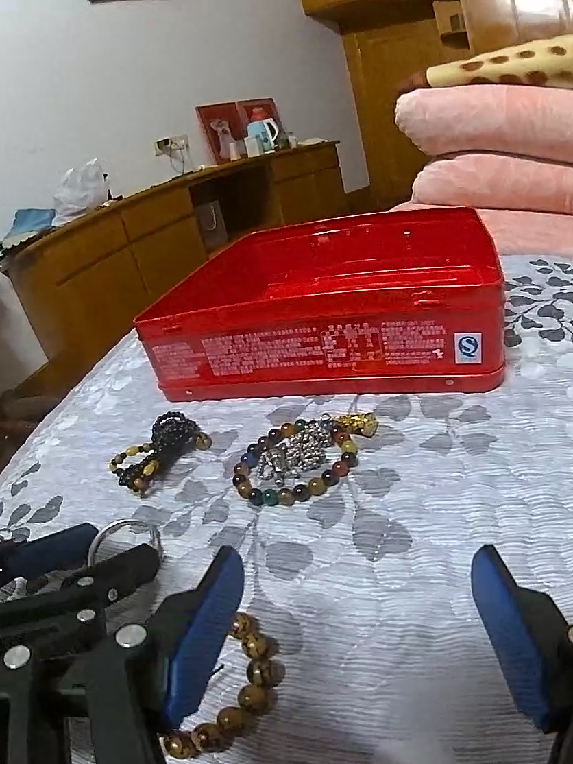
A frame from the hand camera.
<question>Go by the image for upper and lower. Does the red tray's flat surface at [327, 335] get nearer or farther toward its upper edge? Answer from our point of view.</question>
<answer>nearer</answer>
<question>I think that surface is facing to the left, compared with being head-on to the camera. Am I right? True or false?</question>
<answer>true</answer>
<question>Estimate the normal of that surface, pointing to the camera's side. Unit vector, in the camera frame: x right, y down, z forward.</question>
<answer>(-0.30, 0.55, -0.78)</answer>
